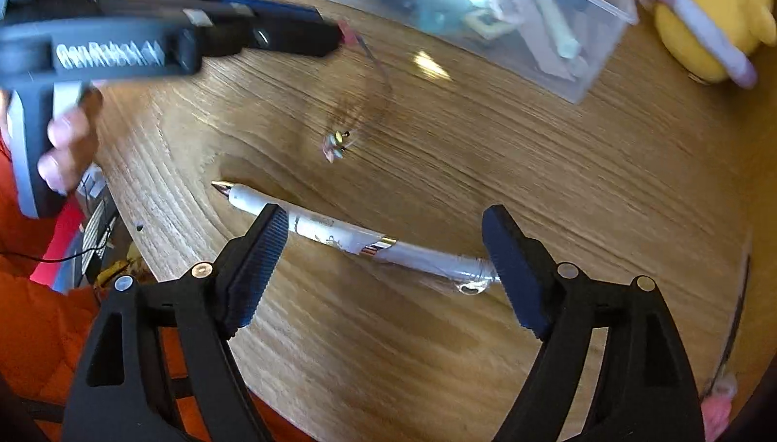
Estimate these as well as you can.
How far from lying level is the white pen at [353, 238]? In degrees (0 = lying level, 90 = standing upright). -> 0°
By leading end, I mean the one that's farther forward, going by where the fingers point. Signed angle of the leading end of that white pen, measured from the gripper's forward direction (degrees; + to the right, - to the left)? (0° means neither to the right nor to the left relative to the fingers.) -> -73
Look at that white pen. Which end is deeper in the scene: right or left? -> left
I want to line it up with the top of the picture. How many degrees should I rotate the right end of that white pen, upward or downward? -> turn it up by 19°
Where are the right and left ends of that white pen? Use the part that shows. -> [499, 279] and [213, 178]
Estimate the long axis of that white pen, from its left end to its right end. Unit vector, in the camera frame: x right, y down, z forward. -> [0.94, 0.30, -0.13]
